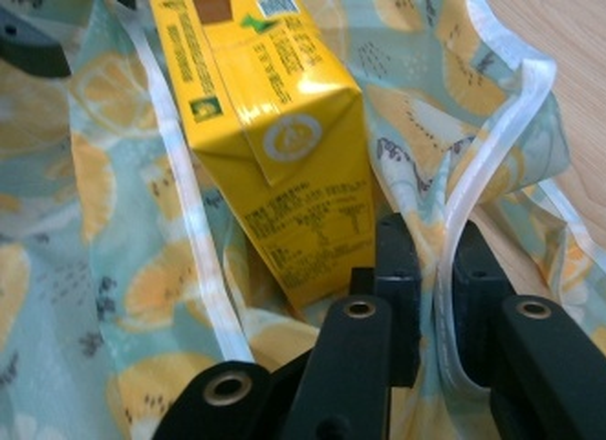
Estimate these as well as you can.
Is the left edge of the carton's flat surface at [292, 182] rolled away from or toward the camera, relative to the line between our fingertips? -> toward the camera
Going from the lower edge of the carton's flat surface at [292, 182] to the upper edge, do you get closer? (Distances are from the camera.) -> yes
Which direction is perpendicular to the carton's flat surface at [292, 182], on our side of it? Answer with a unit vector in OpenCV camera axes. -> (0.33, 0.77, -0.55)
